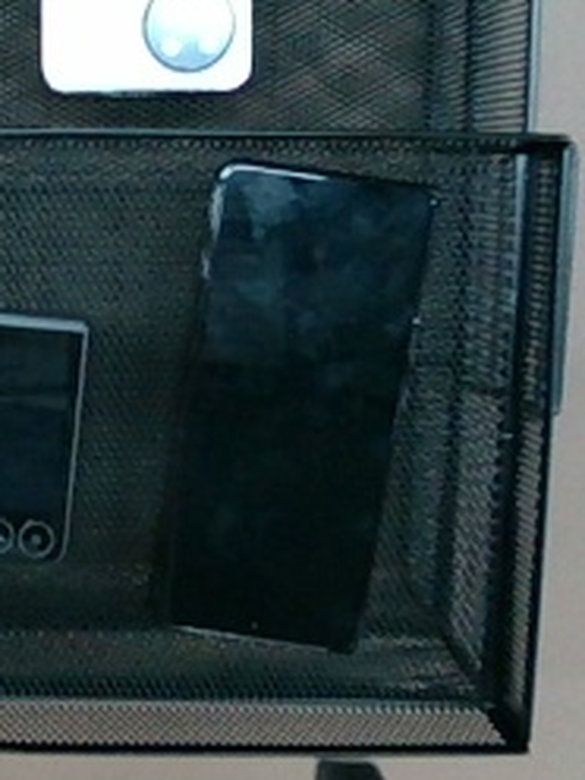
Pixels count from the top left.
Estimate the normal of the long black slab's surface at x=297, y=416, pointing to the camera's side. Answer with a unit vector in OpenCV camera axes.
(0.10, 0.22, -0.97)
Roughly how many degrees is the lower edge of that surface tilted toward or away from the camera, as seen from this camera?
14° away
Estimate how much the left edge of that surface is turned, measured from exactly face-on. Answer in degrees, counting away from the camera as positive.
-6
